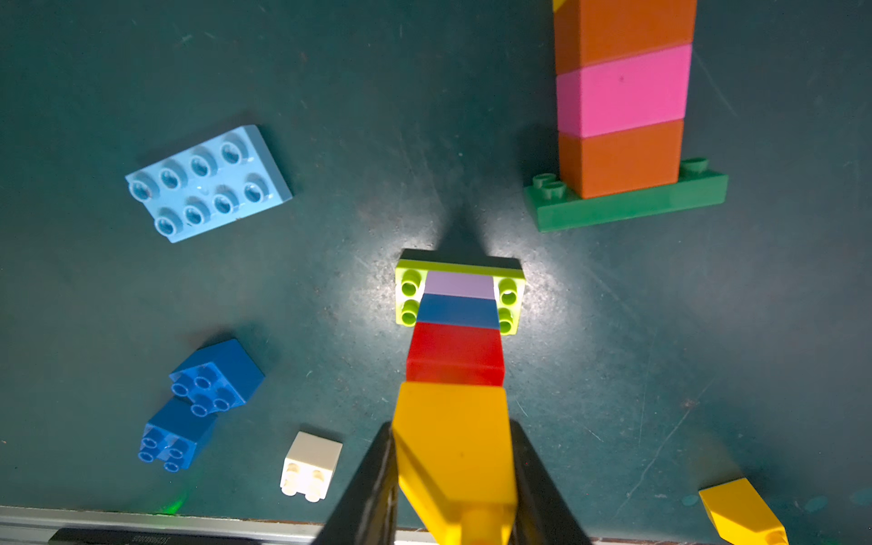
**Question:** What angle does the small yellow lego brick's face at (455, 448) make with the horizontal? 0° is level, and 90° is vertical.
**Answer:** 79°

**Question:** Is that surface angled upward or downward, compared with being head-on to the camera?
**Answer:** upward

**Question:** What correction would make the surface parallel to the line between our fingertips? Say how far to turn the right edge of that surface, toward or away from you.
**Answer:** turn it away from me by 1°

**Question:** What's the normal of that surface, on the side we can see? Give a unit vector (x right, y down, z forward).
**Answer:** (-0.02, -0.79, -0.61)

